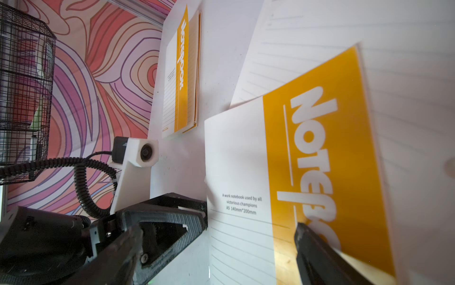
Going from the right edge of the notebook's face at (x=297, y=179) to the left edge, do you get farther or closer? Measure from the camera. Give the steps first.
Normal (right, down, forward): [-0.78, -0.11, -0.62]
Result: farther
